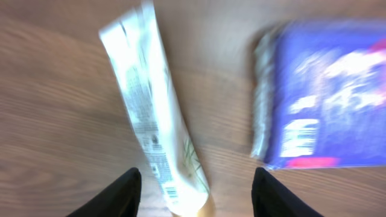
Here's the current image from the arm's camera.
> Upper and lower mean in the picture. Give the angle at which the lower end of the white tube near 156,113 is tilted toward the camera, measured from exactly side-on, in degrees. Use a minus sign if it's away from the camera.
-7
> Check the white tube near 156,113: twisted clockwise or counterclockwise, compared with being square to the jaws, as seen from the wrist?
Counterclockwise.
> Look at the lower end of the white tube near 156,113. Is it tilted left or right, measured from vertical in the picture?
Right.
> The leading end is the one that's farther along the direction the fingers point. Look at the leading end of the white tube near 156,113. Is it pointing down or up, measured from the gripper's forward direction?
Up.
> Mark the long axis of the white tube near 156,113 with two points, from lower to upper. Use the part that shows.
193,213 and 118,9
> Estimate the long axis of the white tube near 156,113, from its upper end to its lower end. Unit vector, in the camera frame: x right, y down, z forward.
(0.32, 0.94, 0.13)
